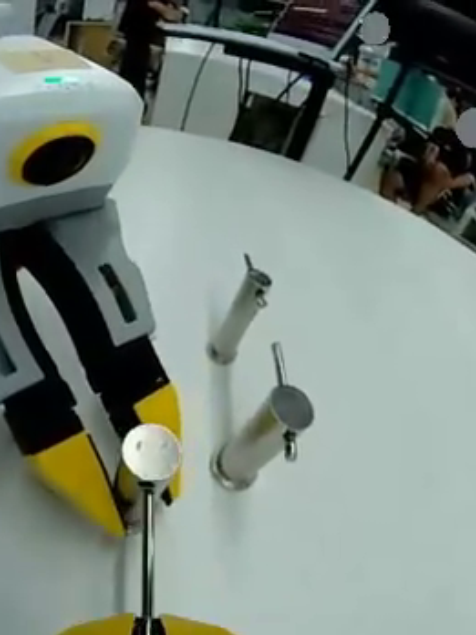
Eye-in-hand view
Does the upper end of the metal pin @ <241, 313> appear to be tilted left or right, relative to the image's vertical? Right
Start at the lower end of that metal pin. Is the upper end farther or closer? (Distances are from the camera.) Closer
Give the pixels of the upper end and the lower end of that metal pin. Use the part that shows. <267, 265> and <215, 361>
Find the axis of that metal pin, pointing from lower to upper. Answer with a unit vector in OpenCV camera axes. [0.37, -0.67, -0.65]
